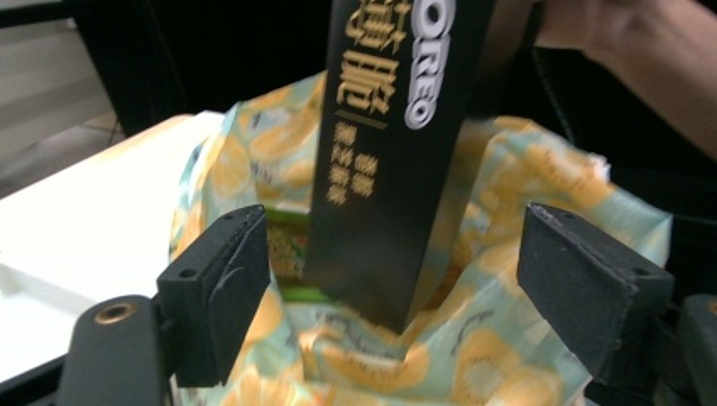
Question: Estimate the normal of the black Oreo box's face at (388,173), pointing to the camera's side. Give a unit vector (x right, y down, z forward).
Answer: x=-0.47, y=0.24, z=-0.85

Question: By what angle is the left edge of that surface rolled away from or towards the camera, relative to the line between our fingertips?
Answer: Away by 28°.

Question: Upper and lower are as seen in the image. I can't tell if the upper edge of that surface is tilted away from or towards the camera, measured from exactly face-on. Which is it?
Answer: Towards.

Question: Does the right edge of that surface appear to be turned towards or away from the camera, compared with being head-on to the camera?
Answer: Towards.

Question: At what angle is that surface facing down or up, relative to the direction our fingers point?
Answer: Up by 2°.

